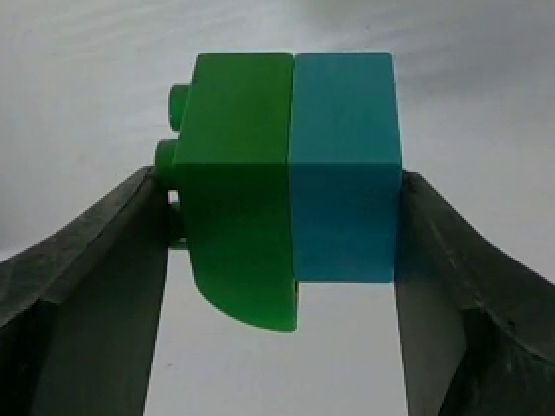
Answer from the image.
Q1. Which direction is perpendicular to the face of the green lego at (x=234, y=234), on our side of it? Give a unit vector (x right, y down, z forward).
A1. (-0.09, 0.68, -0.73)

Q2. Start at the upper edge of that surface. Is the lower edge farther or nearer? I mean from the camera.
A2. Farther

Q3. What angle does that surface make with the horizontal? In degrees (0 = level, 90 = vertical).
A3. 6°

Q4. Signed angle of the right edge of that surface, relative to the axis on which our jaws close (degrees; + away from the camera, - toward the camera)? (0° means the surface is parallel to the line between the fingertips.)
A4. -3

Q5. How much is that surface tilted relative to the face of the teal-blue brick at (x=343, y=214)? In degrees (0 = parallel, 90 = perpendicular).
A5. 1°

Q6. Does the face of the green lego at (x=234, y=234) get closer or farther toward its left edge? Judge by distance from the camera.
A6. Farther

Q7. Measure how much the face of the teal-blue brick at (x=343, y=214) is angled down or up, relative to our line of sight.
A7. 42° down

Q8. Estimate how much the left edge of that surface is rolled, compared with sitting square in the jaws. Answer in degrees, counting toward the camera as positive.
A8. -2

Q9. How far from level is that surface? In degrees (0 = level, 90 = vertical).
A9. 6°

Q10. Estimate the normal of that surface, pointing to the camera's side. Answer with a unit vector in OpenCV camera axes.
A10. (-0.08, 0.67, -0.74)

